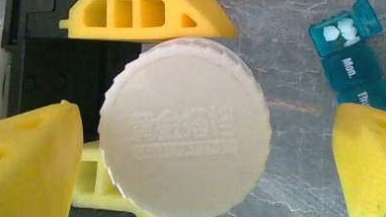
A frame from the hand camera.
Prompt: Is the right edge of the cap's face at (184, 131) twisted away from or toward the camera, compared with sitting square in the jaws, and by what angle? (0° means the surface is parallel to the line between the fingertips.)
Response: toward by 5°

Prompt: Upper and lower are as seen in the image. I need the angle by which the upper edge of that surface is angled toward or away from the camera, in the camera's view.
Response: toward by 18°

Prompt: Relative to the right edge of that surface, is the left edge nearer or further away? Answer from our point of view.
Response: further away

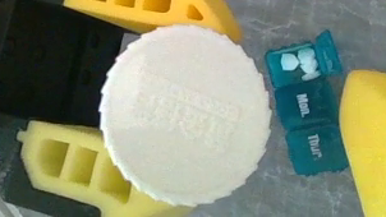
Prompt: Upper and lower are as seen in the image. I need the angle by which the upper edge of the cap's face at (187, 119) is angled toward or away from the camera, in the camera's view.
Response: toward by 5°

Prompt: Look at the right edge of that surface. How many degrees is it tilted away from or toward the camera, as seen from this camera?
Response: away by 2°

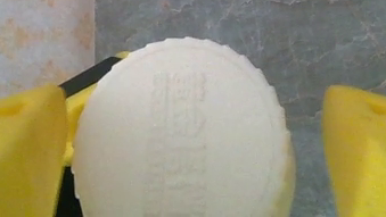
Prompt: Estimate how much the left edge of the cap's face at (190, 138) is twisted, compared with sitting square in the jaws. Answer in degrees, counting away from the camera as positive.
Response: 6

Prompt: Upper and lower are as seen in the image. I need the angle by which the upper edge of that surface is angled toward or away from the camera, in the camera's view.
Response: away by 8°

